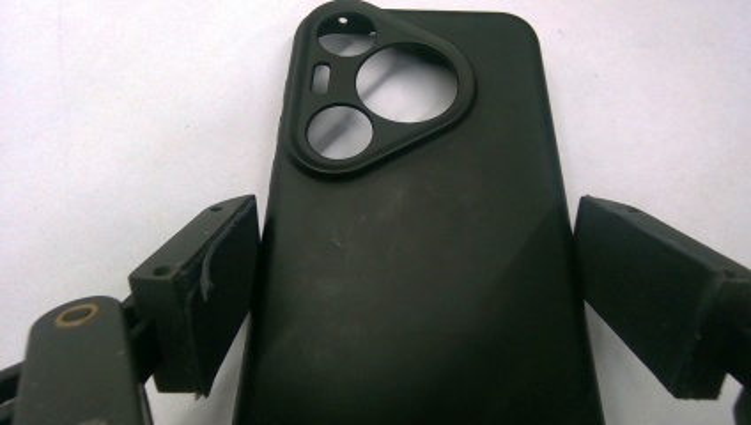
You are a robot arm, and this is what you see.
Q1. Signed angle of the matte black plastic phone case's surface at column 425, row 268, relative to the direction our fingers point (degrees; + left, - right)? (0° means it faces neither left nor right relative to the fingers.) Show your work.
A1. Normal (right, down, forward): [0.01, -0.37, -0.93]
Fingers: [0.00, -0.30, 0.95]
Result: -1

